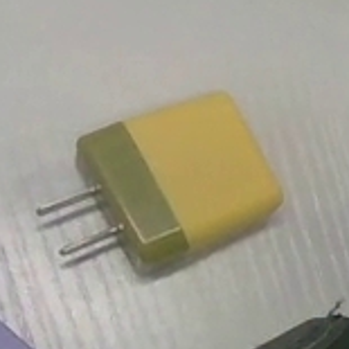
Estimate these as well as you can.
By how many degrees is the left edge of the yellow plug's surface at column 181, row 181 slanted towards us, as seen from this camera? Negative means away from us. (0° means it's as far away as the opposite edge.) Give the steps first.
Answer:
Normal (right, down, forward): (0.11, -0.26, -0.96)
Result: 7
